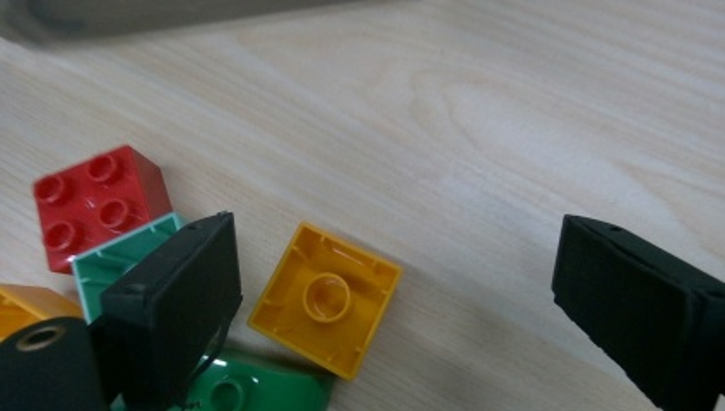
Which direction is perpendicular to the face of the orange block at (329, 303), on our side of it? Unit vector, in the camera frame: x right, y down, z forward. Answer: [0.01, -0.33, -0.94]
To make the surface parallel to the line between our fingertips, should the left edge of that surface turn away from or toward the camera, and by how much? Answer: 0 degrees
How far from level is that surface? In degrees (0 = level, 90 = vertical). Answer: 3 degrees
